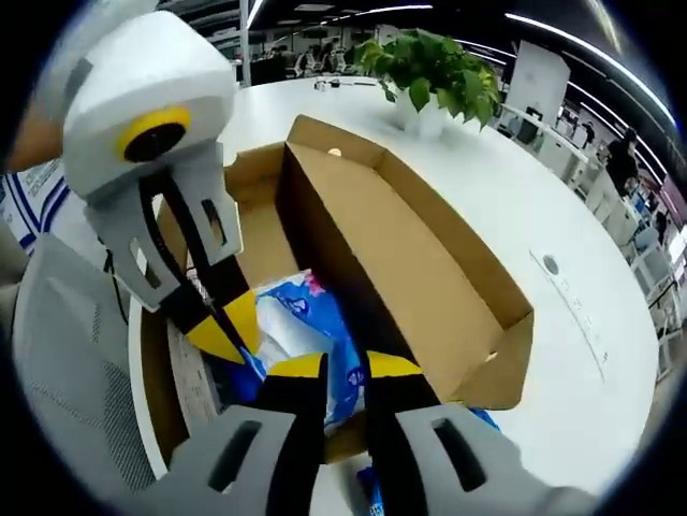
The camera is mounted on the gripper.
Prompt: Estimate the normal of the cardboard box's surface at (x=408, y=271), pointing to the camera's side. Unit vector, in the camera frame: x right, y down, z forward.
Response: x=0.47, y=-0.67, z=-0.57

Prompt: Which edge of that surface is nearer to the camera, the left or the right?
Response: The left edge

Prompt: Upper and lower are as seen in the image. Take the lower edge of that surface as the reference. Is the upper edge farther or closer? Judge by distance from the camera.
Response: Farther

